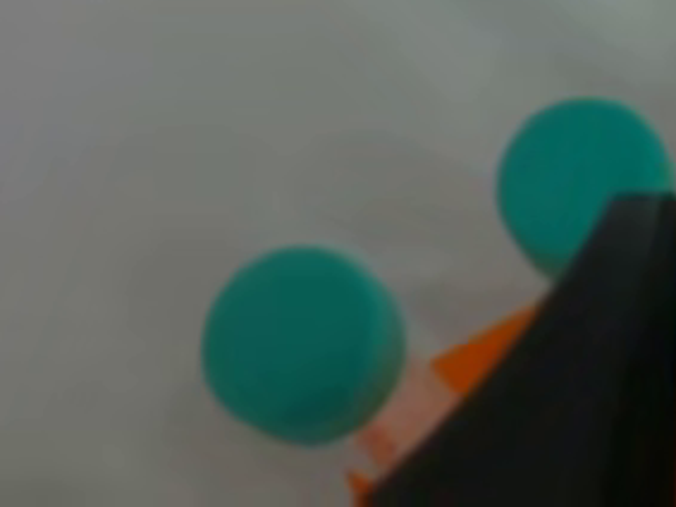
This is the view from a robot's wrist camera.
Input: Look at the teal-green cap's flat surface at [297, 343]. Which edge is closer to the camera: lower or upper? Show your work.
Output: Normal (right, down, forward): [-0.26, -0.38, -0.89]
Result: lower
